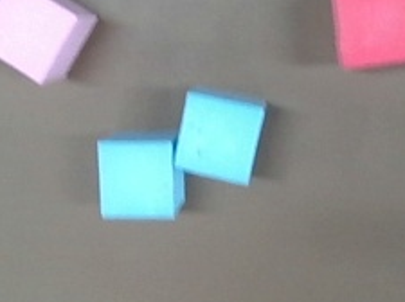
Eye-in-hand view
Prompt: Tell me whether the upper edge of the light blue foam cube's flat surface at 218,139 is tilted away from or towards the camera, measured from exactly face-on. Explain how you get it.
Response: Normal (right, down, forward): (-0.12, 0.17, -0.98)
Result: towards the camera

